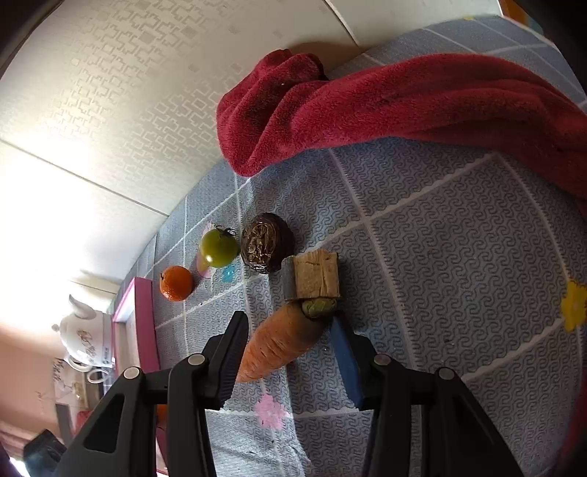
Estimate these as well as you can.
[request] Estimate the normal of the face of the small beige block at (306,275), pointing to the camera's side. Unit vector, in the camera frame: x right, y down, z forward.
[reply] [-0.21, -0.45, -0.87]
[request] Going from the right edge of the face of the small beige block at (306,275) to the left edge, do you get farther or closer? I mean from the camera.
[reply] Farther
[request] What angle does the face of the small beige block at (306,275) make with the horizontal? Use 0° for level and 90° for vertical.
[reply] 23°
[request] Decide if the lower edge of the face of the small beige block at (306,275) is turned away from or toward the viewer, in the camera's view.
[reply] Toward the viewer
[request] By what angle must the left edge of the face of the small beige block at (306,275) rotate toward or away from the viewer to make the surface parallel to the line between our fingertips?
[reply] Turn it toward the viewer by 13°
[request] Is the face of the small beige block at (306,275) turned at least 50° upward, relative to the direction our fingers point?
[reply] Nope
